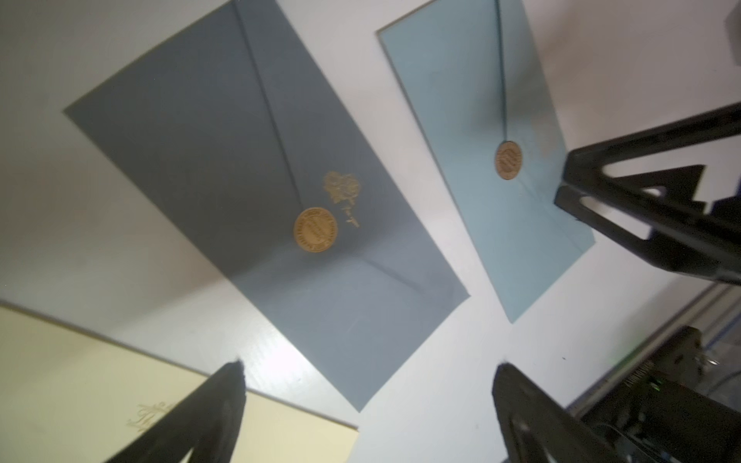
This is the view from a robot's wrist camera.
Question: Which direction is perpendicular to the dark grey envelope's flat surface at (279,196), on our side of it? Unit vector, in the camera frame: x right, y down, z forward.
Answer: [0.31, 0.12, -0.94]

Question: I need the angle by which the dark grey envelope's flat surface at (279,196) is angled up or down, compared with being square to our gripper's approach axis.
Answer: 20 degrees up

